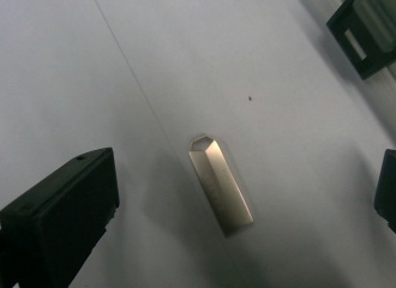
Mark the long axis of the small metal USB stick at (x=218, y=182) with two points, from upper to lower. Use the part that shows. (x=197, y=138) and (x=240, y=229)
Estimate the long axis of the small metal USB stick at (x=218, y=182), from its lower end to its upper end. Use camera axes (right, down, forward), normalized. (-0.42, -0.89, 0.17)
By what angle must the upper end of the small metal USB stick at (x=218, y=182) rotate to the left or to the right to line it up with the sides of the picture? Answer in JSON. {"turn": "right", "degrees": 26}
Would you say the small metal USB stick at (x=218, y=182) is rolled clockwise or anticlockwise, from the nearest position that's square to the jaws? Anticlockwise
